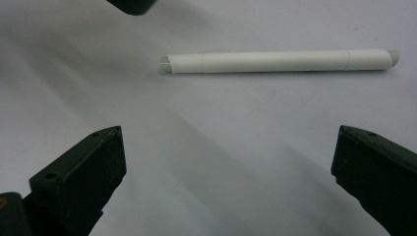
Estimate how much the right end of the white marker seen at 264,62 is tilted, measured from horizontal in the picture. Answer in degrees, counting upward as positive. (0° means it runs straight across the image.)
1
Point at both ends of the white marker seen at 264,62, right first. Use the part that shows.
398,59 and 160,64
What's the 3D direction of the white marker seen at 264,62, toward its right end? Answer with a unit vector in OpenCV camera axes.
x=0.99, y=0.01, z=-0.14
